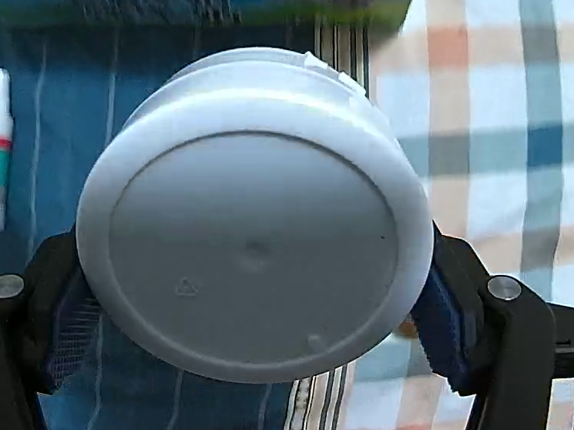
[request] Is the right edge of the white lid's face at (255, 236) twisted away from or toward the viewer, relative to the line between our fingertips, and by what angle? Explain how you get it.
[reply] Normal (right, down, forward): x=0.01, y=0.48, z=-0.87
Line between the fingertips: x=1.00, y=-0.01, z=0.07
Result: 3° toward.
